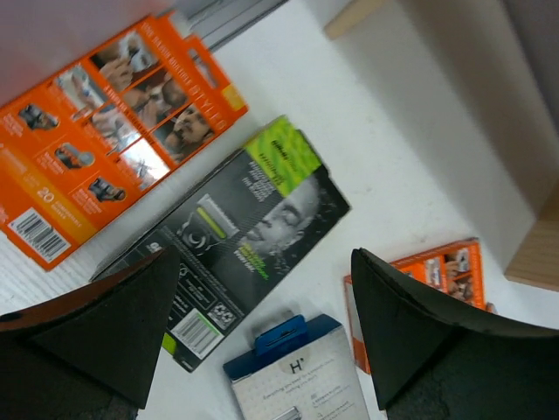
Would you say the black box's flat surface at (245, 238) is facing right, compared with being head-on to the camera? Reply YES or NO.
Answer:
YES
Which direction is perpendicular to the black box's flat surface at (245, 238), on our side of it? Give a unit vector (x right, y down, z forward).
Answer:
(0.38, 0.02, -0.92)
